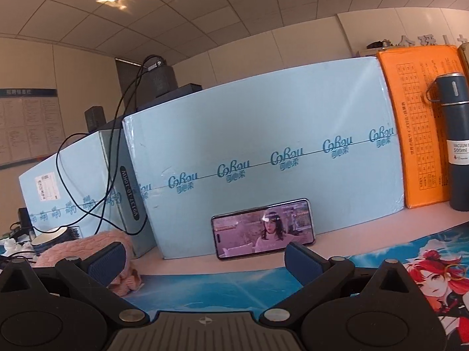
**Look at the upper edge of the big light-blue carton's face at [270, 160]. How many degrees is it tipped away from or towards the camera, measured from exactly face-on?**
4° towards

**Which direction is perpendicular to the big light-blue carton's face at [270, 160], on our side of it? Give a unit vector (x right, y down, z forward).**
[-0.10, 0.14, -0.99]

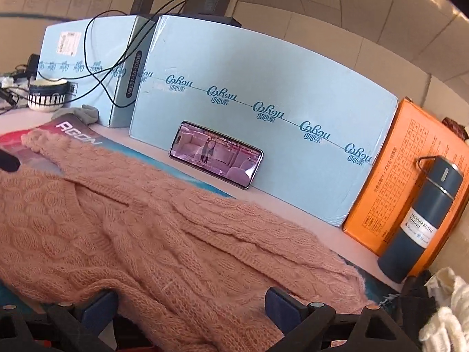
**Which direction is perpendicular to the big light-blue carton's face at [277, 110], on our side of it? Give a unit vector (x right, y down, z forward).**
[-0.21, 0.22, -0.95]

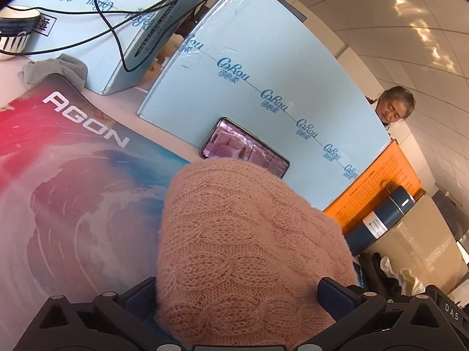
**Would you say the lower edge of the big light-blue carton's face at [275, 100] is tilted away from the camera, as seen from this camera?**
yes

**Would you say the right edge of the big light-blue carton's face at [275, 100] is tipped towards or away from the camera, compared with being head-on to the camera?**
away

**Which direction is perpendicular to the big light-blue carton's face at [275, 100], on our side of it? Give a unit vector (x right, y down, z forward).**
[0.22, 0.53, -0.82]

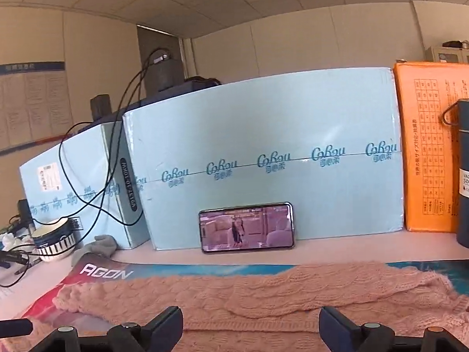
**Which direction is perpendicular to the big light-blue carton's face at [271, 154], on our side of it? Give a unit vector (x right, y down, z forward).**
[-0.23, 0.16, -0.96]

